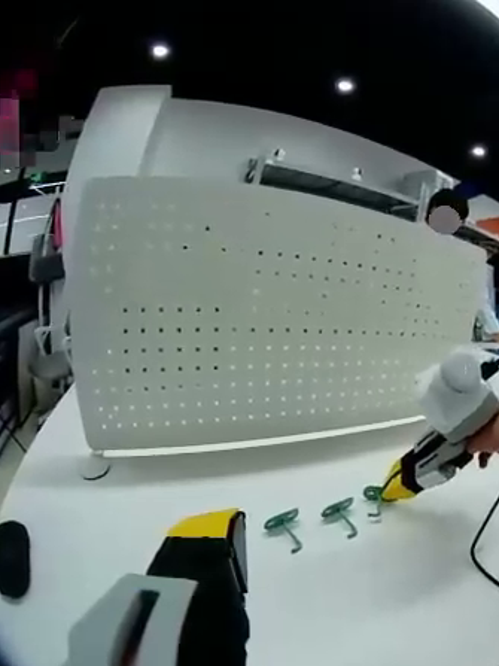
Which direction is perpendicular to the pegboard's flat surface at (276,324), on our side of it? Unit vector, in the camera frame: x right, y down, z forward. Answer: [0.18, 0.21, -0.96]
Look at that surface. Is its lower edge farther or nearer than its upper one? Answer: farther
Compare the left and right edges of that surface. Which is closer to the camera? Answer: left
